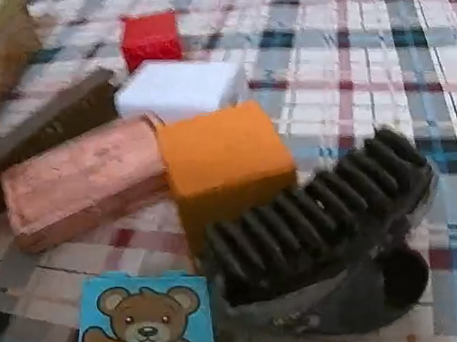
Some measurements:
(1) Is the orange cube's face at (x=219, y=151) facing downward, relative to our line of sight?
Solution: No.
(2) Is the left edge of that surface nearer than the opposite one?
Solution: No.
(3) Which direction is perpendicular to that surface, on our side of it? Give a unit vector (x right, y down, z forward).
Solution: x=-0.11, y=-0.73, z=-0.68
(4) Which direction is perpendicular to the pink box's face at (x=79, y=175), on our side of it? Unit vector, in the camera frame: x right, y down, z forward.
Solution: x=-0.10, y=-0.67, z=-0.73
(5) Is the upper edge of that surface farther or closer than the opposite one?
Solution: Farther.
